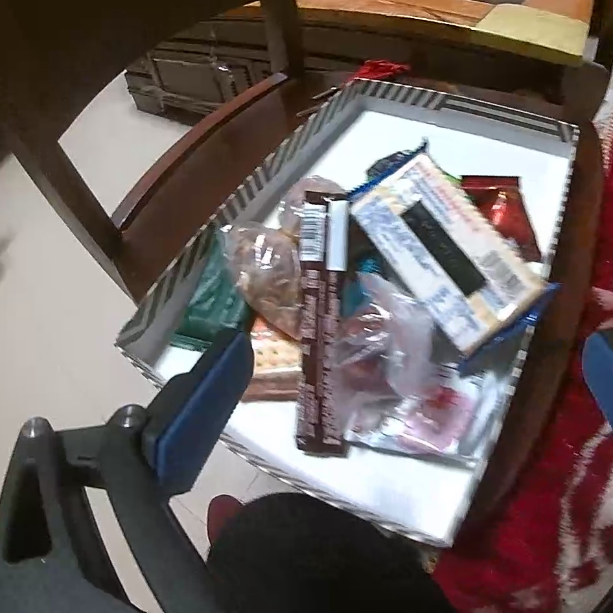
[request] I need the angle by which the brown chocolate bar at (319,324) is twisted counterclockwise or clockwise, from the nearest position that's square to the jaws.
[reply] 0°.
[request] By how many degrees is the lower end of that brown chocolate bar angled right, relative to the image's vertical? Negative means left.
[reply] -2
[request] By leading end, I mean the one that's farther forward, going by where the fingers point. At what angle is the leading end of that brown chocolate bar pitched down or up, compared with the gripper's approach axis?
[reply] 56° up.
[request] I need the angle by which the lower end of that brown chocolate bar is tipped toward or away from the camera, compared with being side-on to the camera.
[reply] 3° toward the camera.
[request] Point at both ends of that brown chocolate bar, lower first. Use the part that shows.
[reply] (318,455) and (327,192)
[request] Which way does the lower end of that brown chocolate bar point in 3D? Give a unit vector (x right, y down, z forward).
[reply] x=-0.06, y=0.99, z=-0.10
